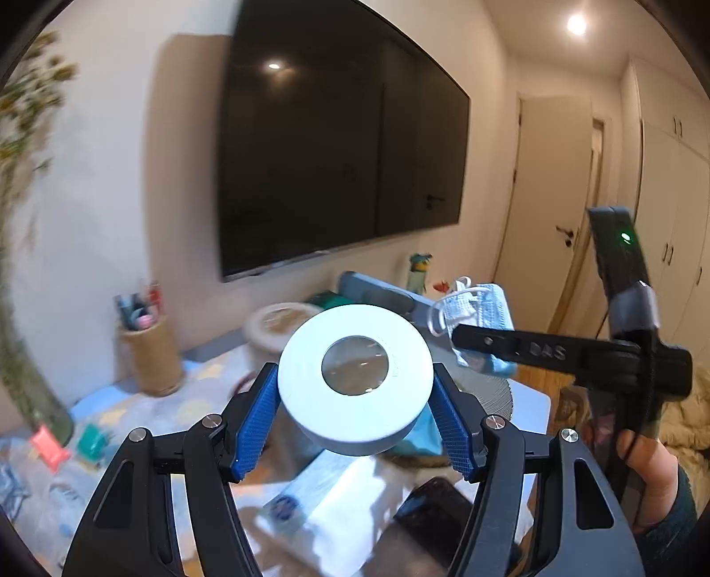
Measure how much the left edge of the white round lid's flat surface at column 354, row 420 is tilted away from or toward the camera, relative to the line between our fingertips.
3° away
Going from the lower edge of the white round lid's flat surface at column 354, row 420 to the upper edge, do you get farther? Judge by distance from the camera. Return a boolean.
true
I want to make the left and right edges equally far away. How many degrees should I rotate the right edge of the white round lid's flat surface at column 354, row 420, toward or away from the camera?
turn it 2° away from the camera
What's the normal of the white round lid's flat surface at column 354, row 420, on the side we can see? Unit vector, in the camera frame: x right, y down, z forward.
[-0.03, -0.68, -0.73]
